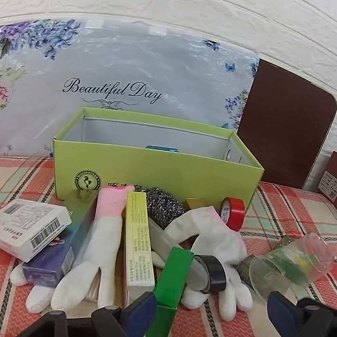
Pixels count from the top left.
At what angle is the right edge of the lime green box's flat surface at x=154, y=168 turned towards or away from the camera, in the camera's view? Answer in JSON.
{"direction": "away", "degrees": 1}

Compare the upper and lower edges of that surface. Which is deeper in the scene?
Lower

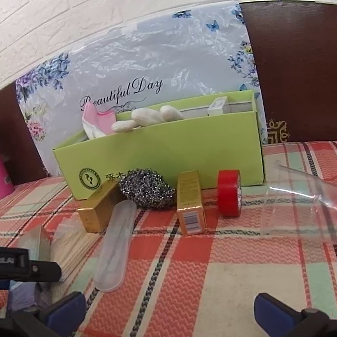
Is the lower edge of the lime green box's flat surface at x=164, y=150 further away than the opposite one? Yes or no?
Yes

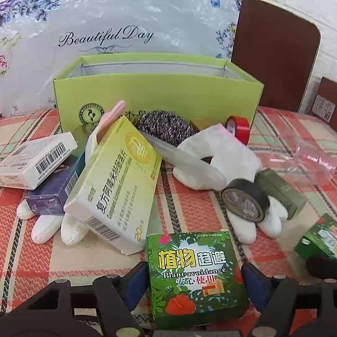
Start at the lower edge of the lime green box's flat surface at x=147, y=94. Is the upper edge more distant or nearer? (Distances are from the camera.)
Nearer

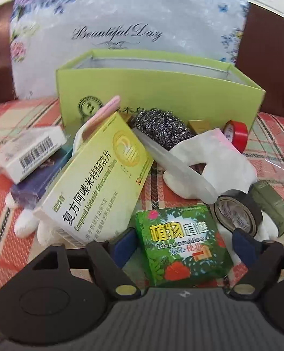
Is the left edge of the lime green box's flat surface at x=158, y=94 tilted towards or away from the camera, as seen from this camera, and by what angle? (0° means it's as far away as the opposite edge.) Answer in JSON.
{"direction": "none", "degrees": 0}

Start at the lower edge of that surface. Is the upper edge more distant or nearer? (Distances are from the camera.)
Nearer

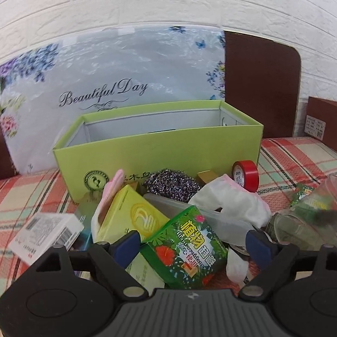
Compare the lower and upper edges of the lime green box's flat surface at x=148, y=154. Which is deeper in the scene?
Lower

